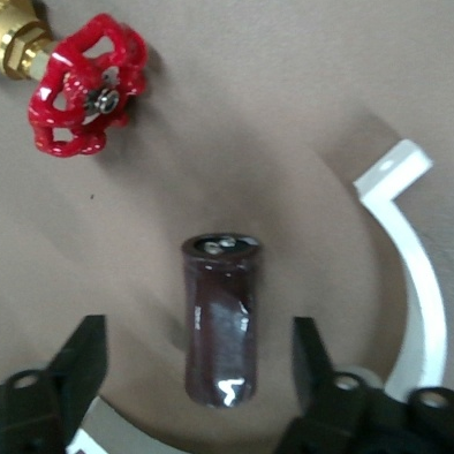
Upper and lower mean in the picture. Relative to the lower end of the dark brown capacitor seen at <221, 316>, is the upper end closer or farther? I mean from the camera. closer
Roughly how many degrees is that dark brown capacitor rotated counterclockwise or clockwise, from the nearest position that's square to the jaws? 0 deg
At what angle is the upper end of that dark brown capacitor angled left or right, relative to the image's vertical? left by 1 deg
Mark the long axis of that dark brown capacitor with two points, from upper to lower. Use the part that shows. <219, 233> and <223, 407>
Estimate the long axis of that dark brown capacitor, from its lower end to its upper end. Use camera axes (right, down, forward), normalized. x=-0.02, y=-0.97, z=-0.24
